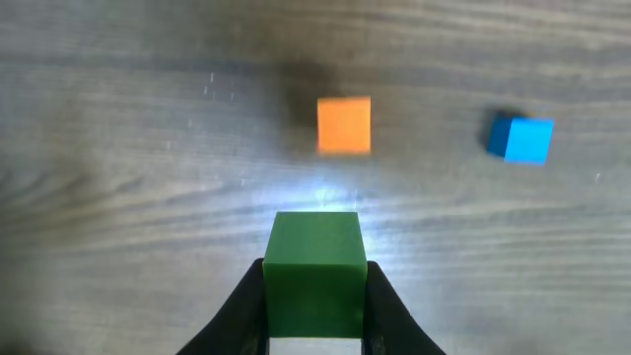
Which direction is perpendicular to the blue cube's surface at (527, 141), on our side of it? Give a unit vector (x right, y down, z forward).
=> [-0.10, 0.19, -0.98]
